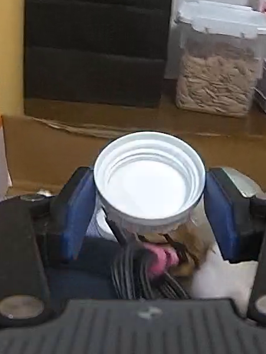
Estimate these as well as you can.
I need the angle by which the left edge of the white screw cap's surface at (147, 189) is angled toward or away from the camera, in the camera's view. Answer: Toward by 3 degrees.
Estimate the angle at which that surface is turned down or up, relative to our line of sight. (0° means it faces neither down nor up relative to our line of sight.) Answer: Up by 33 degrees.
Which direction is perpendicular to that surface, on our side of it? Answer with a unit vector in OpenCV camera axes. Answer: [0.02, -0.57, -0.82]
